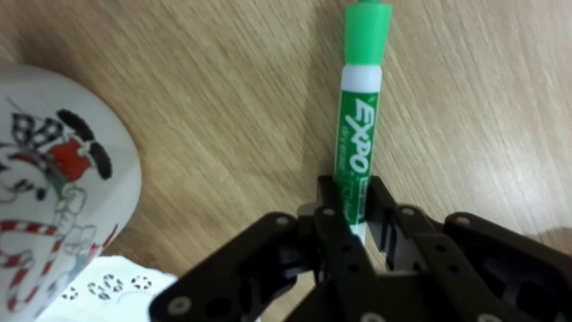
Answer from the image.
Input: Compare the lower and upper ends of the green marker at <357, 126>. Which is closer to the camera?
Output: Upper.
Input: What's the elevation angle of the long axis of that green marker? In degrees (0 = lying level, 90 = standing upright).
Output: 2 degrees.
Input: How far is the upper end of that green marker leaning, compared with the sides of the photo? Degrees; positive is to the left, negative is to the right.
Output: -4
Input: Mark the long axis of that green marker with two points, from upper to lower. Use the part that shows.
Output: <366, 0> and <349, 241>
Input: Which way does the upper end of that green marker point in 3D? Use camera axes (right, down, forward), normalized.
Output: (-0.01, -0.93, -0.36)
